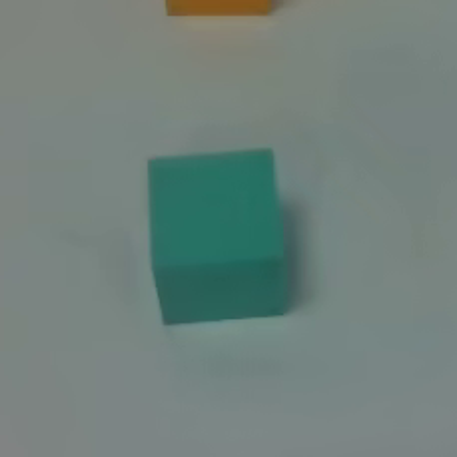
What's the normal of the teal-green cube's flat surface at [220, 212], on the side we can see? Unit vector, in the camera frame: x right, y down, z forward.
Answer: [-0.02, -0.49, -0.87]
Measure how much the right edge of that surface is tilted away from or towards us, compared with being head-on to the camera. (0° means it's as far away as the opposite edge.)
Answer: 2° towards
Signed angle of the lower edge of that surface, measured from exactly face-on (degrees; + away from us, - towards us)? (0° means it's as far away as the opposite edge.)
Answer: -30
